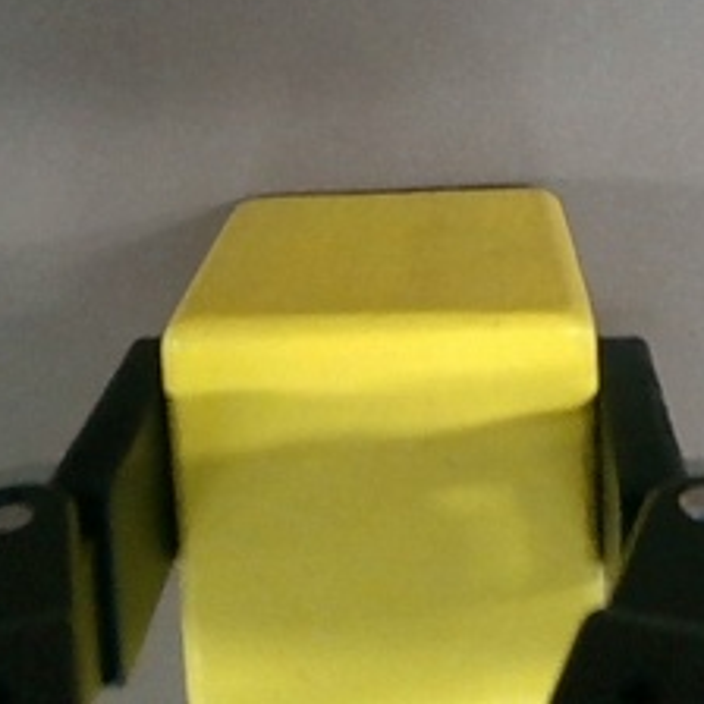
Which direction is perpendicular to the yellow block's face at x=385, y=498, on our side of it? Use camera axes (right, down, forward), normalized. x=-0.11, y=0.39, z=-0.91
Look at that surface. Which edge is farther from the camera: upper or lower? the lower edge
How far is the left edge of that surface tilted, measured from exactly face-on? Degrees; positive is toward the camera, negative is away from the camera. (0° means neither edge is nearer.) -5
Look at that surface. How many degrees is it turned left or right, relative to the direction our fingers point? 2 deg left
